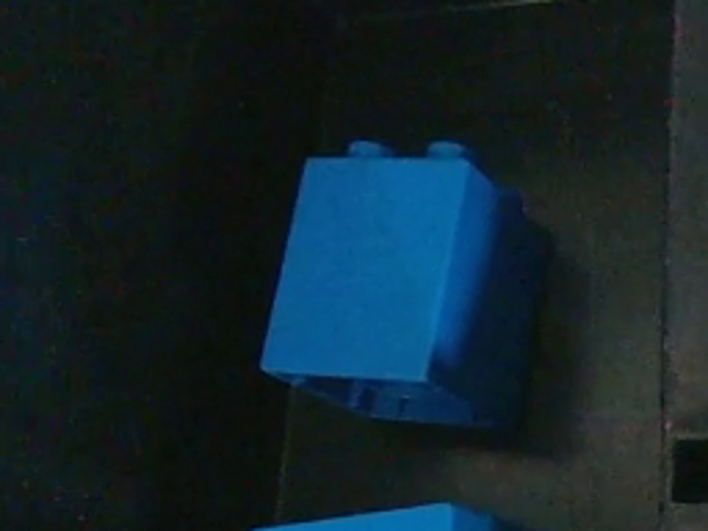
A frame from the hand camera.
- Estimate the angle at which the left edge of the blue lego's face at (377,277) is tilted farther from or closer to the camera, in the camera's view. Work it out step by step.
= Normal (right, down, forward): x=-0.47, y=-0.39, z=-0.79
Result: Farther by 30 degrees
